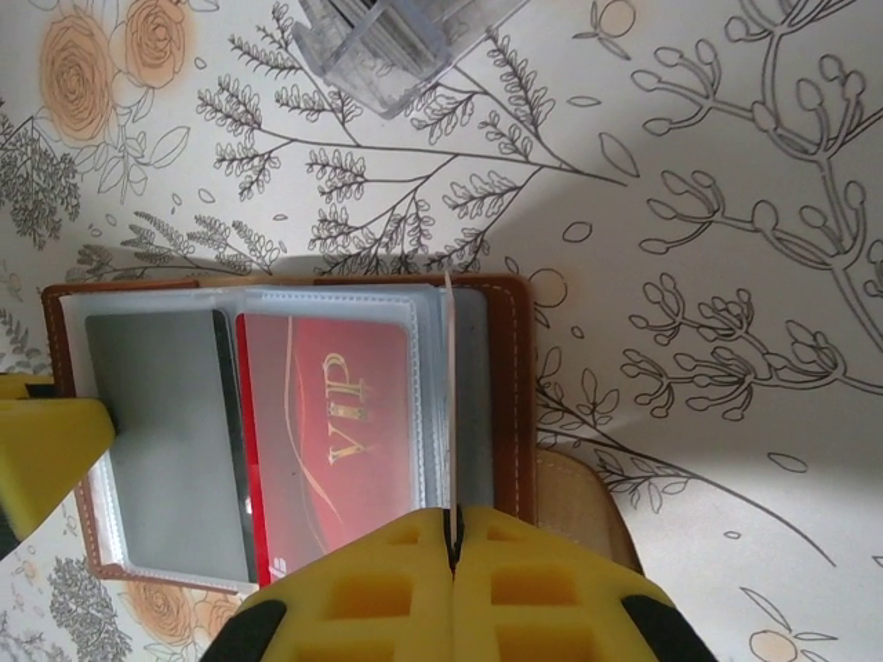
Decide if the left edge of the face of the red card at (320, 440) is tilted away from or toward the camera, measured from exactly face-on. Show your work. Normal (right, down, forward): [-0.43, 0.17, -0.89]
Result: away from the camera
